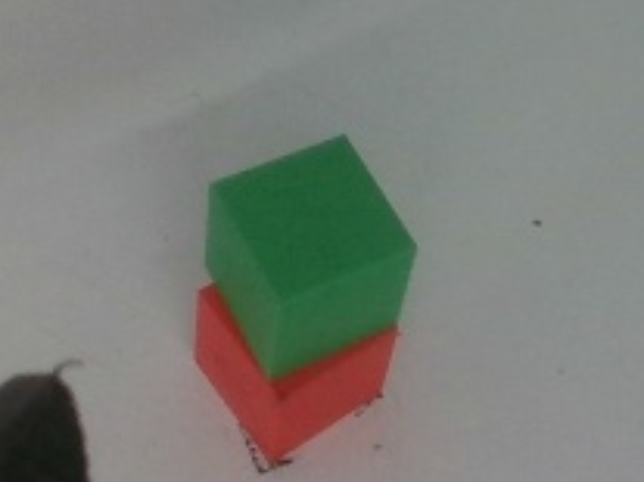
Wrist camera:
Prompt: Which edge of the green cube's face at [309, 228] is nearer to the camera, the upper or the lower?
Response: lower

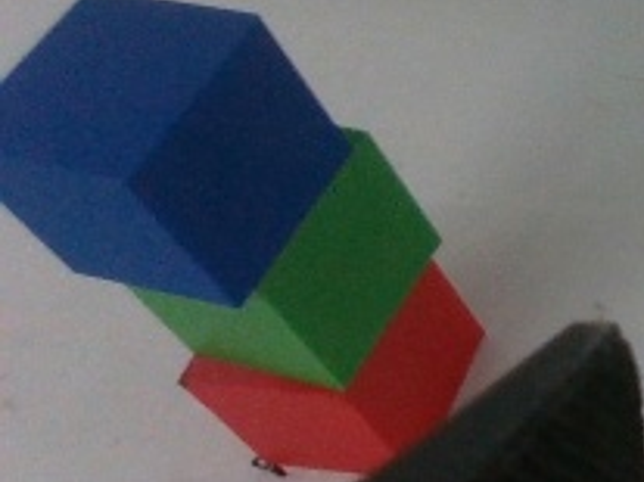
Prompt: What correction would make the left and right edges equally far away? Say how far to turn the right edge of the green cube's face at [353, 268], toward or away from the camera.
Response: turn it toward the camera by 50°

